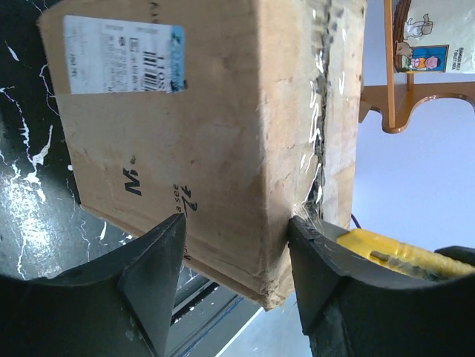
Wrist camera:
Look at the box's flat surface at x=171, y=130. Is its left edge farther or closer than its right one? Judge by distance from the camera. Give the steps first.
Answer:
Normal (right, down, forward): [-0.64, 0.26, -0.72]
Result: Farther.
